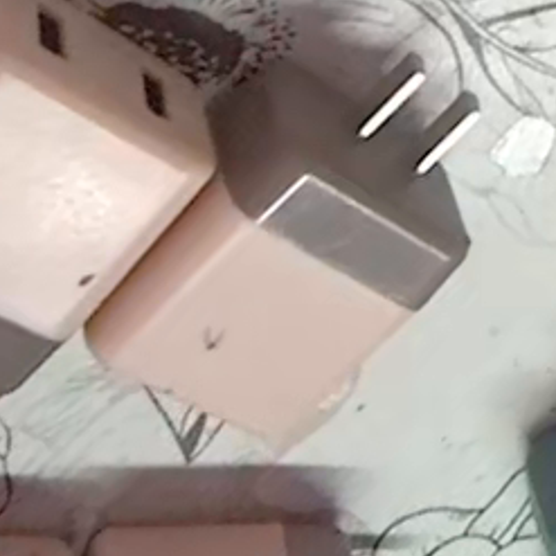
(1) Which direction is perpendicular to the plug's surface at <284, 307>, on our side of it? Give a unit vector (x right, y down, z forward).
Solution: (0.14, 0.67, -0.73)
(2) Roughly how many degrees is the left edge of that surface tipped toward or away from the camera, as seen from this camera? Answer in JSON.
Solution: {"direction": "toward", "degrees": 12}
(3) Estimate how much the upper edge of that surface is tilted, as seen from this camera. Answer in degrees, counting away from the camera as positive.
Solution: -44
